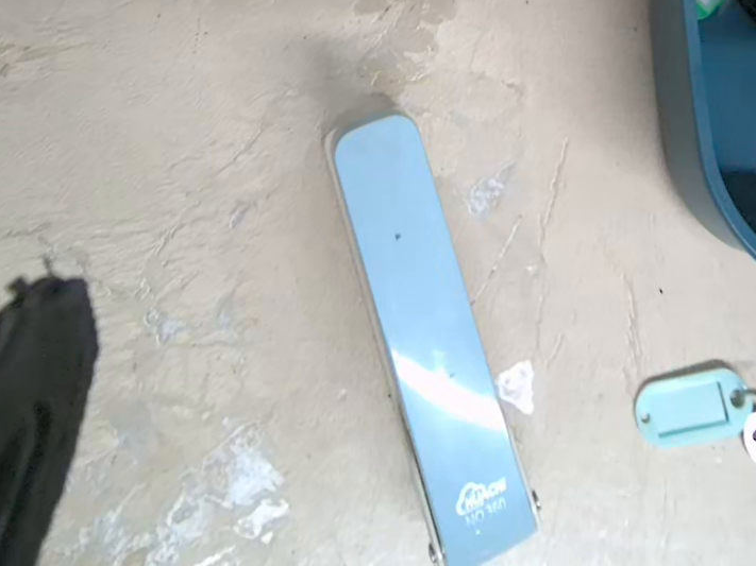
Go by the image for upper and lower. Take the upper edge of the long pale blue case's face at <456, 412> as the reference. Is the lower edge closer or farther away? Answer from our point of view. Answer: farther away
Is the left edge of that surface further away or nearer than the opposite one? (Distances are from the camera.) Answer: nearer
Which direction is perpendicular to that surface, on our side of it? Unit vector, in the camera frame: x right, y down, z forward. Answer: x=0.19, y=0.15, z=-0.97
